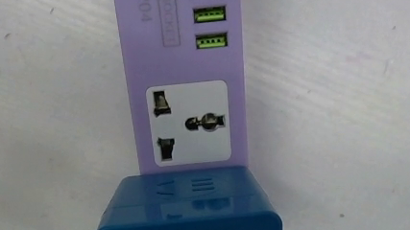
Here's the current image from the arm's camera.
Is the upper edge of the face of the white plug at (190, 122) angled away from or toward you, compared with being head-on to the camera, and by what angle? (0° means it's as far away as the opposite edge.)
toward me by 4°
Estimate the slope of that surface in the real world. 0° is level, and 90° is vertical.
5°
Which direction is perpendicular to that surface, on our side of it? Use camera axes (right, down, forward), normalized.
x=0.03, y=0.05, z=-1.00
